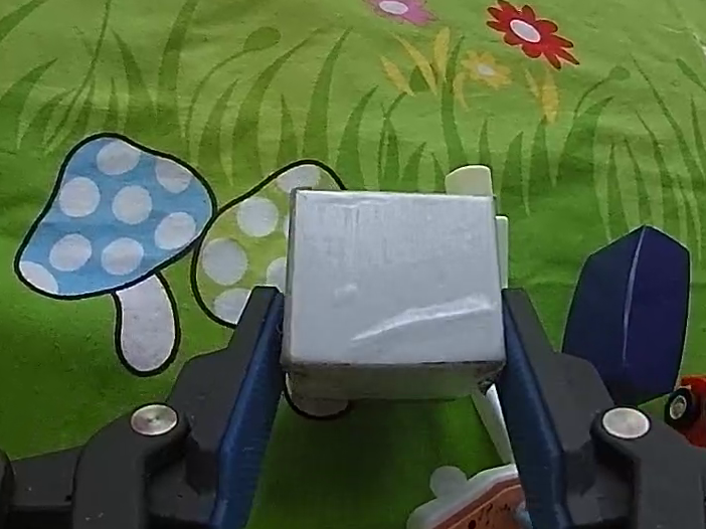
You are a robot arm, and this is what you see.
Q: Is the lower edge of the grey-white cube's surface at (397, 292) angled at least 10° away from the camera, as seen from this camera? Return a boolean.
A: false
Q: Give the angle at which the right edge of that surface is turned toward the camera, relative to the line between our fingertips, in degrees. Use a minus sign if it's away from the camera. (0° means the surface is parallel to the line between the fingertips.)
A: -1
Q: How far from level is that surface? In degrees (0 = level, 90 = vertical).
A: 18°
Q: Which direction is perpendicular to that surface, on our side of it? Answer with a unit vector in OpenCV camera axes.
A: x=-0.01, y=-0.37, z=-0.93
